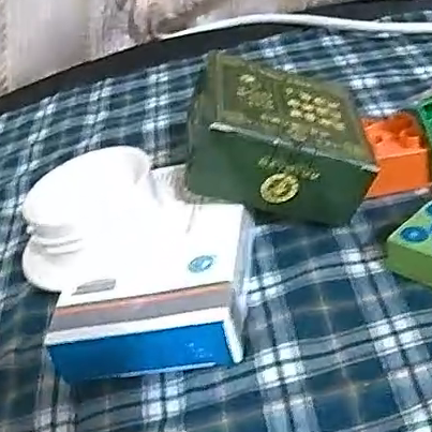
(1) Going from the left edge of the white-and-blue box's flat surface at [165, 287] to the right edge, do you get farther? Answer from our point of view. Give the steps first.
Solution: Normal (right, down, forward): x=-0.22, y=-0.81, z=-0.54
Result: No.
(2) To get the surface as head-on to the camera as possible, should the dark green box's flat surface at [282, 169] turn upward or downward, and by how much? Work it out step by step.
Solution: Normal (right, down, forward): x=0.02, y=0.60, z=-0.80
Result: Turn it 34° up.
